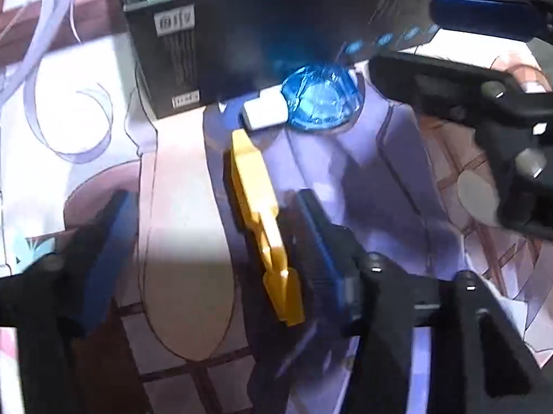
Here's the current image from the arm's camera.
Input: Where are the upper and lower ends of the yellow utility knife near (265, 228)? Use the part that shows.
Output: (235, 130) and (294, 325)
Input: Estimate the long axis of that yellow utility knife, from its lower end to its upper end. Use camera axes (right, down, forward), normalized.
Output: x=-0.31, y=-0.95, z=0.07
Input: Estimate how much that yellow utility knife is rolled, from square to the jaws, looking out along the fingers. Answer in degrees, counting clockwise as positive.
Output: -20
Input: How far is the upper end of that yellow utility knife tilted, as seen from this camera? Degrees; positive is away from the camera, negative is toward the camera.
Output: 1
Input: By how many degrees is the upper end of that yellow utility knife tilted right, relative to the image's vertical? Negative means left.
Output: -17
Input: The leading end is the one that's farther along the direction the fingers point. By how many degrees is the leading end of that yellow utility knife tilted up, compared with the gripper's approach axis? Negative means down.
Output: 51
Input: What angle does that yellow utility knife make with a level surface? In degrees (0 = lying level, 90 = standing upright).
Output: 4 deg
